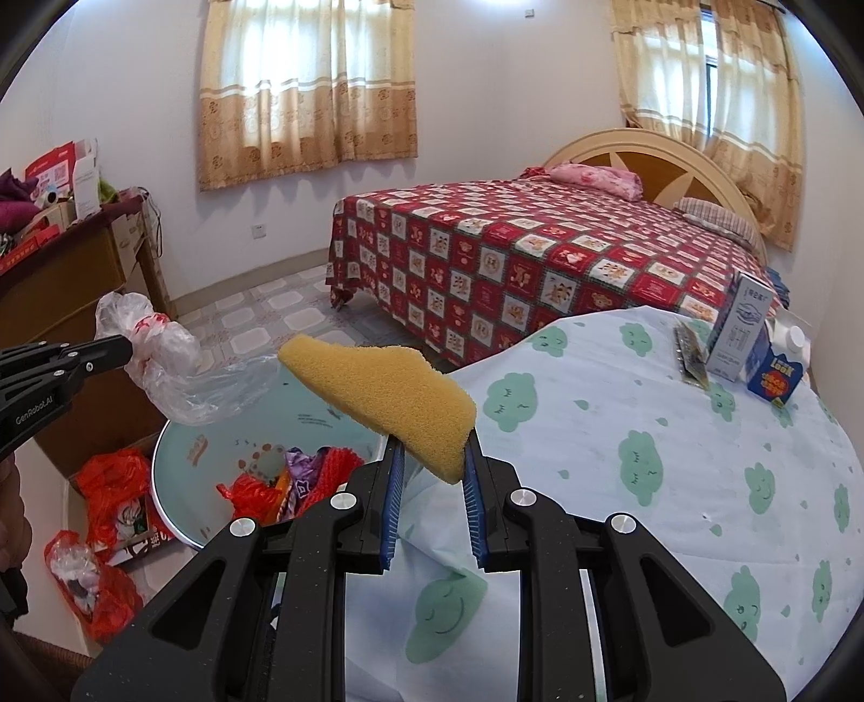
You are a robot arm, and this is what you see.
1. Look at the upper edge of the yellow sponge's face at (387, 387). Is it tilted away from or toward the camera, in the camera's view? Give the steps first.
Normal (right, down, forward): (-0.03, -0.53, -0.85)
Result: Away.
